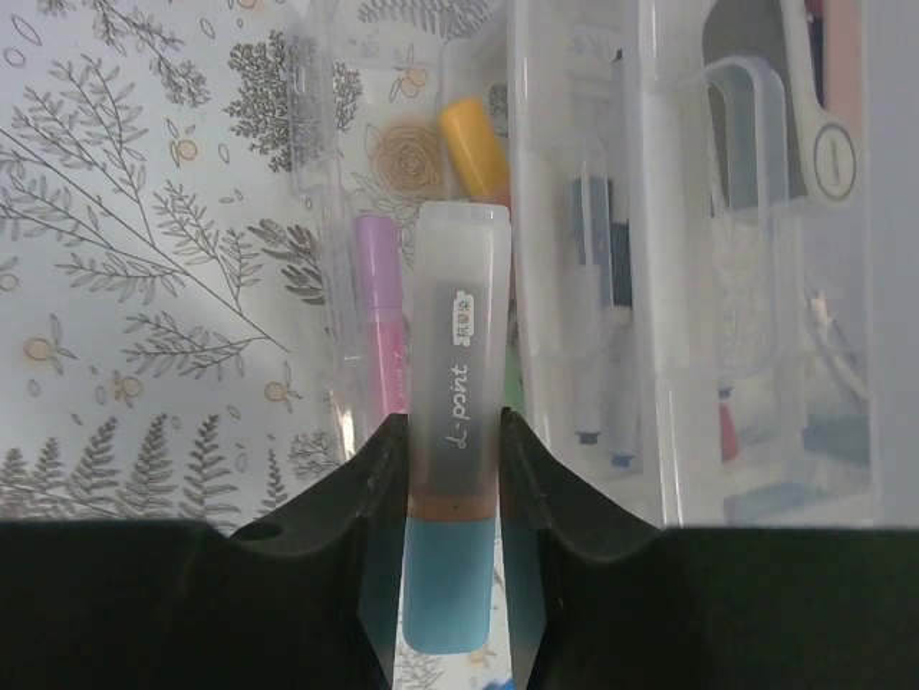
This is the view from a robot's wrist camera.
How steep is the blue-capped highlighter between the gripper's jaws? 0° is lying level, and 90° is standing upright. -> 4 degrees
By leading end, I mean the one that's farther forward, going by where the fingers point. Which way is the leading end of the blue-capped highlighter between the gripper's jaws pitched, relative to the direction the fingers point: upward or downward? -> up
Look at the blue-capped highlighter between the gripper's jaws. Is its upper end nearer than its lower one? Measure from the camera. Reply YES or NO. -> YES
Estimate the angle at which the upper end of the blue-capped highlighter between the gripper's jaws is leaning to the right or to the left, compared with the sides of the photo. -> 1 degree right
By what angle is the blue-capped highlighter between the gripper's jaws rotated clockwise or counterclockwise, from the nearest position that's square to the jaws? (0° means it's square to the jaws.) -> 2 degrees CW
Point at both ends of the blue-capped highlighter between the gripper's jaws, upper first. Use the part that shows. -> (461, 203) and (450, 654)
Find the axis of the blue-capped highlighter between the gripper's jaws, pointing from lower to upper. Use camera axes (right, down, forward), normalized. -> (0.02, -1.00, -0.09)
